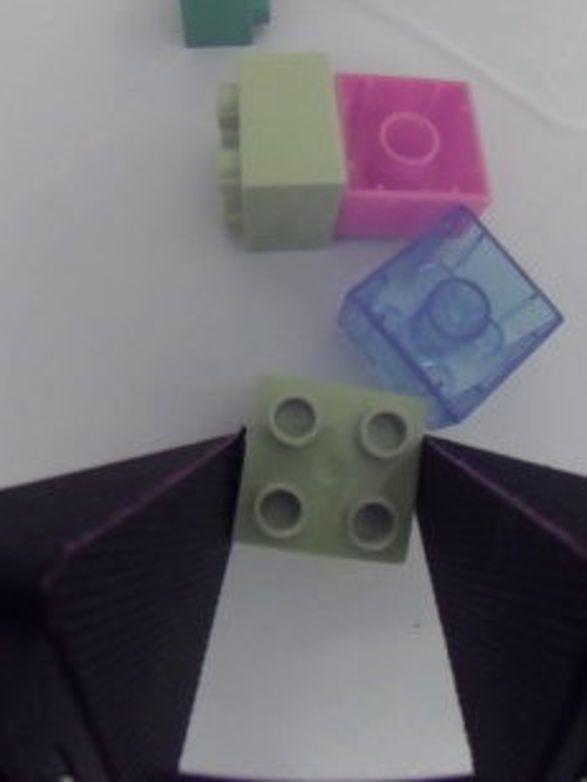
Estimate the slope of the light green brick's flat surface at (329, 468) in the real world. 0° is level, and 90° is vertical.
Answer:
9°
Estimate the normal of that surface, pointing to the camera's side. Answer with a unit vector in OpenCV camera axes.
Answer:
x=-0.05, y=-0.02, z=-1.00
